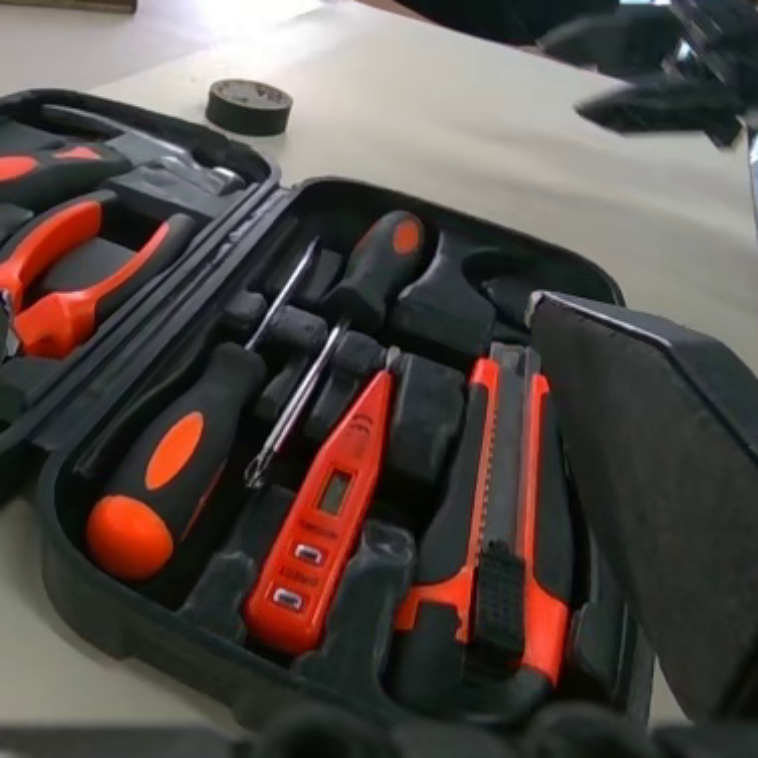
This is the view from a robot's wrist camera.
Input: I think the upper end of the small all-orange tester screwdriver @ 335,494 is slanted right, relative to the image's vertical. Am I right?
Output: yep
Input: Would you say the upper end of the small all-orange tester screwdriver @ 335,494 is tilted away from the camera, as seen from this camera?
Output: yep
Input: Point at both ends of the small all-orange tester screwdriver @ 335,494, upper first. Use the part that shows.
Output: 395,350 and 270,647
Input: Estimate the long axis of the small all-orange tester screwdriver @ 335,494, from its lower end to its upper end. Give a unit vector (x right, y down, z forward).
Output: x=0.23, y=-0.55, z=0.80
